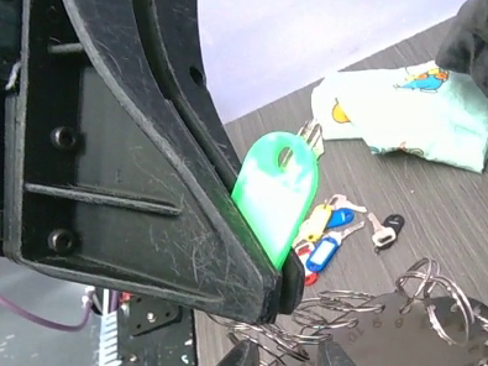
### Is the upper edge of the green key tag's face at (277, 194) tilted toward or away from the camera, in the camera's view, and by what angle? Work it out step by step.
Normal (right, down, forward): (-0.63, -0.09, -0.77)
Result: away from the camera by 5 degrees

